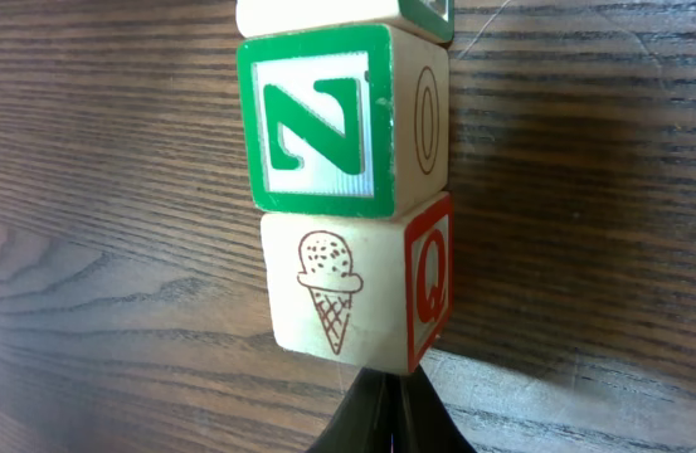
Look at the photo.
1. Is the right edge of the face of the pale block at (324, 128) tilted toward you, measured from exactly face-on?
Yep.
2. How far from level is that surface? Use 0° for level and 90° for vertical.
3 deg.
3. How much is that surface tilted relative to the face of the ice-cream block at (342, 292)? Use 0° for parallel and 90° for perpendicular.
1 deg.
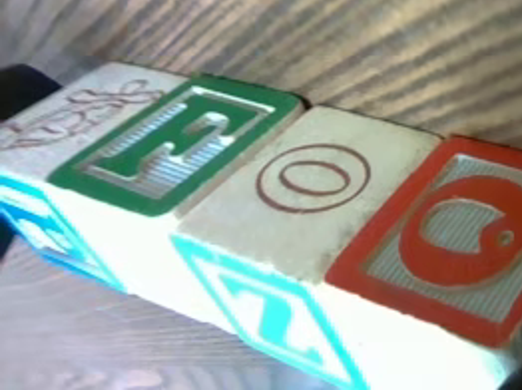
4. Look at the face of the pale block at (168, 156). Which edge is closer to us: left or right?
The right edge.
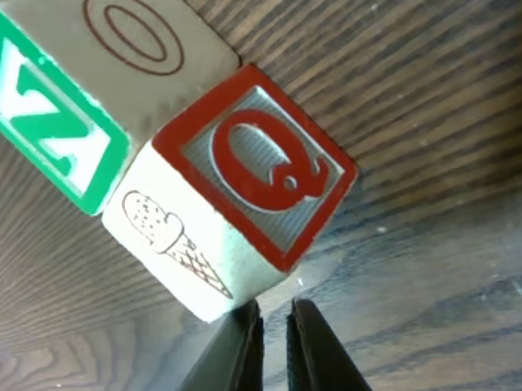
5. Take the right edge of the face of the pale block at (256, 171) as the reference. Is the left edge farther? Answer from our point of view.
Nope.
